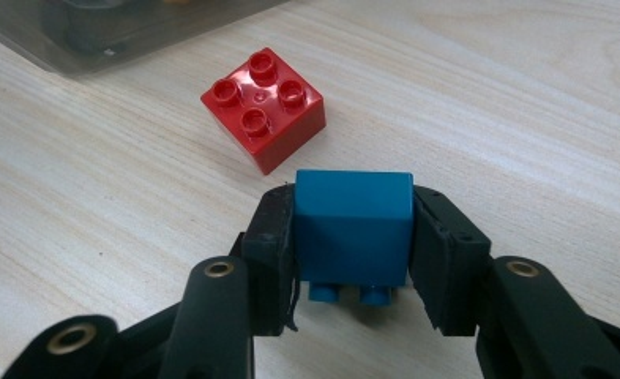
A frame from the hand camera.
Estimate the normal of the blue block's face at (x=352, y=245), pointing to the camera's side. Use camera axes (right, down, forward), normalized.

x=-0.10, y=0.36, z=-0.93

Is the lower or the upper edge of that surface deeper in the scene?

lower

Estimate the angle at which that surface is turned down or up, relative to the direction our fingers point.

down by 4°

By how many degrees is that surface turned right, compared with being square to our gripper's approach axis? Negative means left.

-4

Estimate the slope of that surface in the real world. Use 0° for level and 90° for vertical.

40°

